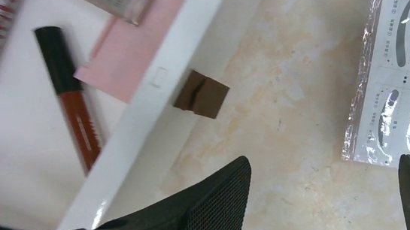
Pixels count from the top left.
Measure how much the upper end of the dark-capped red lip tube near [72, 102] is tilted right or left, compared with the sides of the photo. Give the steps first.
Ends: upper [46, 27]; lower [96, 171]
Result: 19° left.

